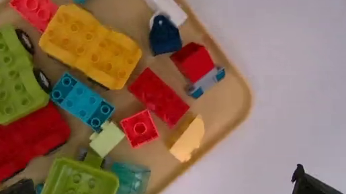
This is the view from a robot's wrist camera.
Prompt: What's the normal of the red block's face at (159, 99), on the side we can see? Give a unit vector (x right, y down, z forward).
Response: (0.15, 0.00, -0.99)

